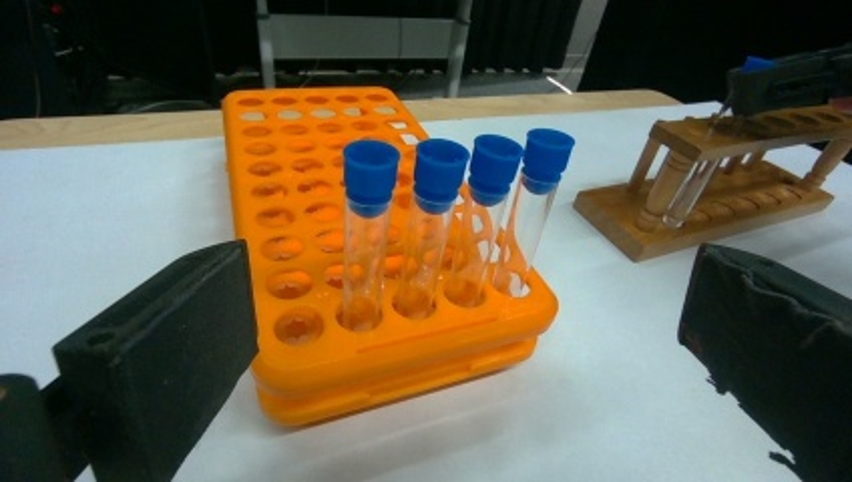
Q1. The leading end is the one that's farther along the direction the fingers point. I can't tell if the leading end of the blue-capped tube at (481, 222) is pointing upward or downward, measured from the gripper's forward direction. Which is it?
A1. Downward

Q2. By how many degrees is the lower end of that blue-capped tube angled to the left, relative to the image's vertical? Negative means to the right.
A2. 14

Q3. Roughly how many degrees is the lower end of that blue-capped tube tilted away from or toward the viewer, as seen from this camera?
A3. 41 degrees away from the viewer

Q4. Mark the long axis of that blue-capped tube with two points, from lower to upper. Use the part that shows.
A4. (460, 306) and (502, 136)

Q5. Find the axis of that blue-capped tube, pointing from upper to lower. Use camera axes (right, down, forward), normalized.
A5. [-0.10, 0.72, 0.68]

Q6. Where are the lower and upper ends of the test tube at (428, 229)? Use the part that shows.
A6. (413, 318) and (443, 139)

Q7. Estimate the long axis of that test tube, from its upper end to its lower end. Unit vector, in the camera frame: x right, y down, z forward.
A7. [-0.12, 0.71, 0.69]

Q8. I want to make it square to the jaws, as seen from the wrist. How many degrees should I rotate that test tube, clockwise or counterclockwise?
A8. Turn it 8 degrees counterclockwise

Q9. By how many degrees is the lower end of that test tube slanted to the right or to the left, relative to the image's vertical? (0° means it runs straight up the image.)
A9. 10 degrees to the left

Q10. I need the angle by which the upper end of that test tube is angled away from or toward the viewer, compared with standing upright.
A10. 5 degrees toward the viewer

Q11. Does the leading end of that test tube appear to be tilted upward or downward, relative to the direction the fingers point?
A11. Downward

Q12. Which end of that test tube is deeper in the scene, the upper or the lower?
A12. The lower end

